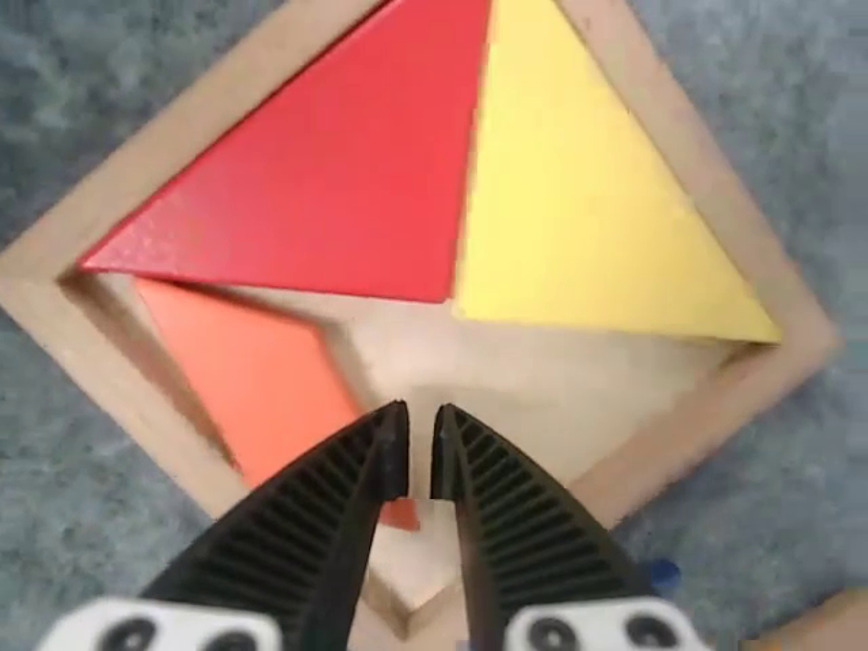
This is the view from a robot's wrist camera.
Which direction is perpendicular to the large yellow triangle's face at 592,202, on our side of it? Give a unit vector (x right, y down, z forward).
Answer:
x=0.07, y=0.20, z=-0.98
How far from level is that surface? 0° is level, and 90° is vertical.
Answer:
2°
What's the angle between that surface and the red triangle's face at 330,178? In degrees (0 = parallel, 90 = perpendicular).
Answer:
1°
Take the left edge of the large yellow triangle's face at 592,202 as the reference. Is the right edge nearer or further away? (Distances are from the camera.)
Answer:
further away
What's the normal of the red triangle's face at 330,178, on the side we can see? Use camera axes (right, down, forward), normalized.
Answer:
x=0.08, y=0.20, z=-0.98
